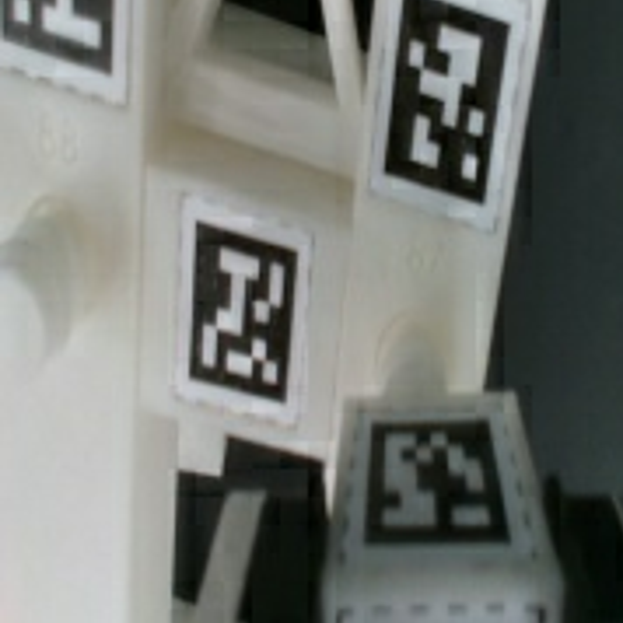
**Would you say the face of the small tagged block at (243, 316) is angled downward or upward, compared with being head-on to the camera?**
down

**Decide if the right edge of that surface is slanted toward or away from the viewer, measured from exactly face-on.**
toward

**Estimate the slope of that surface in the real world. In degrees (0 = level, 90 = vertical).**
2 degrees

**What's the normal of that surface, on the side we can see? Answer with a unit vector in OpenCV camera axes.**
x=-0.15, y=0.38, z=-0.91

